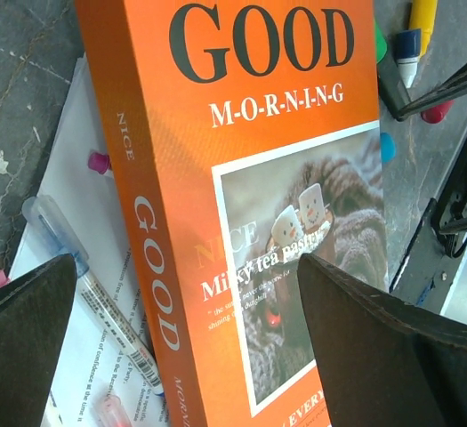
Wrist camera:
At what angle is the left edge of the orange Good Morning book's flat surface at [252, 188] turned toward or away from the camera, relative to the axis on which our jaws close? 36 degrees toward
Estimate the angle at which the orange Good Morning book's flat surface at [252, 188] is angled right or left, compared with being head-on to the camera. 45 degrees right
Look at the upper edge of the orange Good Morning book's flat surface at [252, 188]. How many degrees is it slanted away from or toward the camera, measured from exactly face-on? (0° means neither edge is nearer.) 4 degrees toward
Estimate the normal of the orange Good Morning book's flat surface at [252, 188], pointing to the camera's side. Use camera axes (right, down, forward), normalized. [0.68, 0.10, -0.73]
